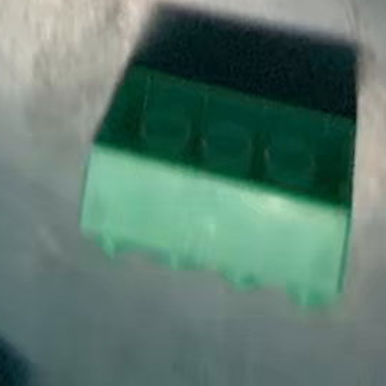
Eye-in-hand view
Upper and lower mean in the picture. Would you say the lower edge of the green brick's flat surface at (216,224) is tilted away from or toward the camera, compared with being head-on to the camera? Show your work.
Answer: Normal (right, down, forward): (-0.18, 0.54, -0.82)
Result: Away.
